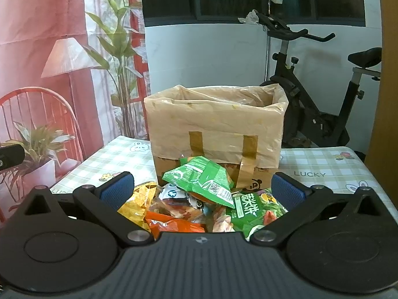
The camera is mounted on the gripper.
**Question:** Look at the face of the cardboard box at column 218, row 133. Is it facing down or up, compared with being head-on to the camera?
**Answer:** down

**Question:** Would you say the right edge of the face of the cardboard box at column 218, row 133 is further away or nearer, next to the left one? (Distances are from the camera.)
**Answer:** nearer

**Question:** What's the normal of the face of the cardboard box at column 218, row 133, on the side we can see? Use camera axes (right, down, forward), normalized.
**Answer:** (-0.35, 0.42, -0.84)

